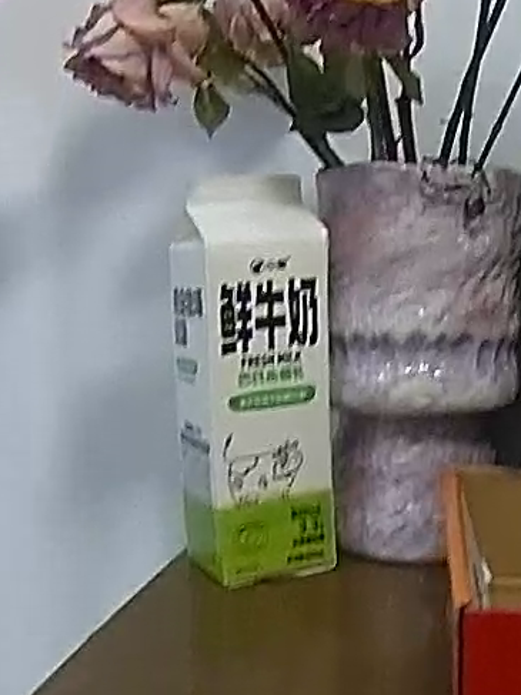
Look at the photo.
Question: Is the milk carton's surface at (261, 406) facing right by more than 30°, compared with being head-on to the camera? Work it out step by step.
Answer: Normal (right, down, forward): x=0.33, y=0.08, z=-0.94
Result: no

